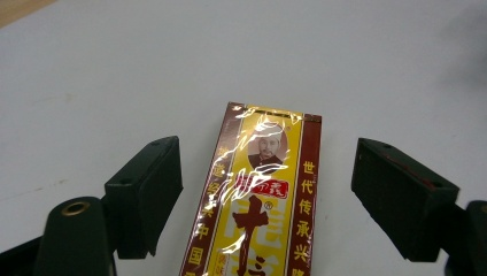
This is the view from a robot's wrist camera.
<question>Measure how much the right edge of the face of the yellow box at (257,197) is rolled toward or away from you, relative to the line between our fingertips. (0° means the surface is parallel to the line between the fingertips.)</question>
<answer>1° toward</answer>
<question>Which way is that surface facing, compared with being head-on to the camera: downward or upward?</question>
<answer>Up</answer>
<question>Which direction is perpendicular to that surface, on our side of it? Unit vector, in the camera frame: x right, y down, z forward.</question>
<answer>x=-0.03, y=-0.48, z=-0.88</answer>
